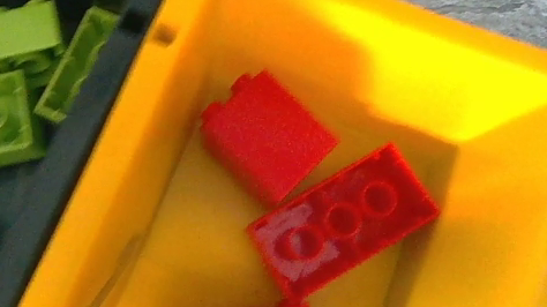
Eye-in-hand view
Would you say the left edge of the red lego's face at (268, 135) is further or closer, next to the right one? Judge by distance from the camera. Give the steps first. Normal (right, down, forward): [0.17, -0.22, -0.96]
Result: Closer.
